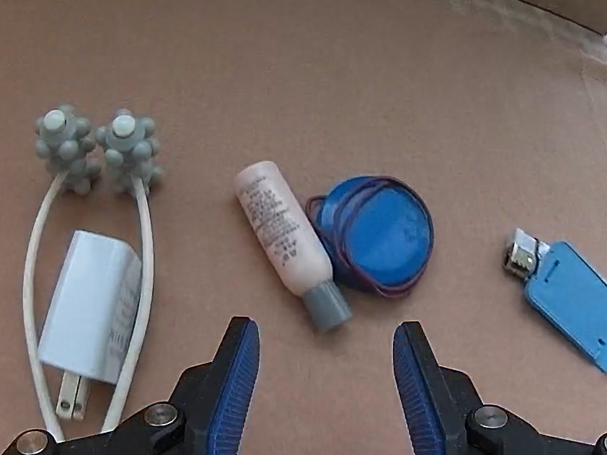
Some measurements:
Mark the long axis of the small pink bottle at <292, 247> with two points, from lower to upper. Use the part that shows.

<335, 326> and <250, 166>

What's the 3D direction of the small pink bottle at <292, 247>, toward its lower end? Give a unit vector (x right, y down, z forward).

(0.47, 0.86, -0.19)

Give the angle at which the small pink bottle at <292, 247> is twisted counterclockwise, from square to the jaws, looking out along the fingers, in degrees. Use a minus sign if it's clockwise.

32

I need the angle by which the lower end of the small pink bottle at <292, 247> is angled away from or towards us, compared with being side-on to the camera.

towards by 10 deg

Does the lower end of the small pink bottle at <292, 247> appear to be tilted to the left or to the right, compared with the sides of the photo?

right

